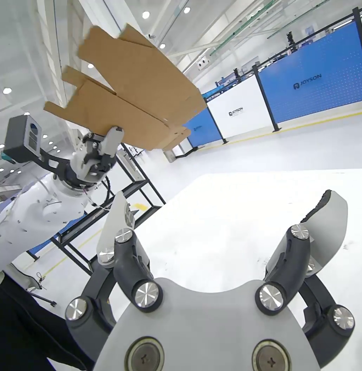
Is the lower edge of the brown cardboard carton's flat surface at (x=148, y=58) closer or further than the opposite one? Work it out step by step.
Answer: Normal (right, down, forward): (0.31, 0.84, -0.45)
Result: further
